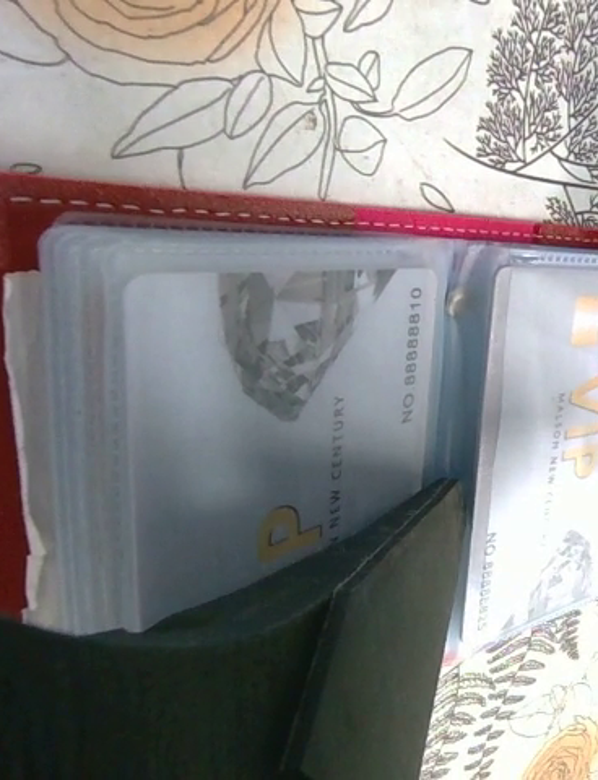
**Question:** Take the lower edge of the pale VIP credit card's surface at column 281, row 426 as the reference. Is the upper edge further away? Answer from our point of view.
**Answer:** no

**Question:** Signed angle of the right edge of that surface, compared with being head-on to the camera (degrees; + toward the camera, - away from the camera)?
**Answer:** -32

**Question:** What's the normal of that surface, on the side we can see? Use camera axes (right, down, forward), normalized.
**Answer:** [0.52, 0.26, -0.81]

